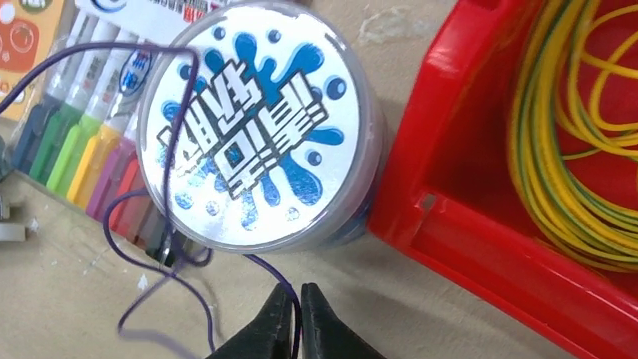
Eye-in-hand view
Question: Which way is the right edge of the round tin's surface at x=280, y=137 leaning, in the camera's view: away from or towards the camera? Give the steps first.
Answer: Normal (right, down, forward): (-0.26, -0.14, -0.96)
Result: towards the camera

